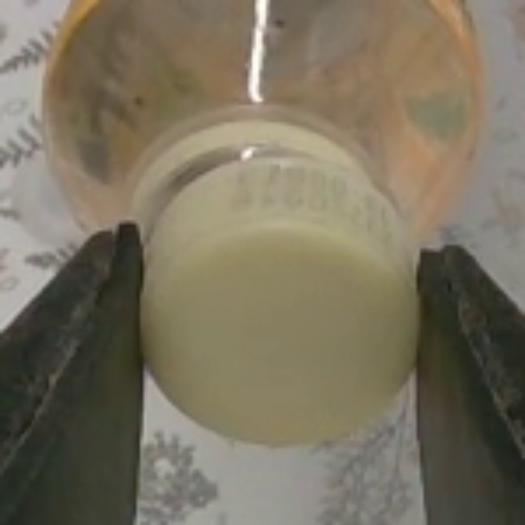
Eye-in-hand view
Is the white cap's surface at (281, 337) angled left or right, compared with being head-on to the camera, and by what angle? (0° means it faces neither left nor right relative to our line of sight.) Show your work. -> Normal (right, down, forward): x=0.03, y=0.50, z=-0.86
Result: 3 degrees right
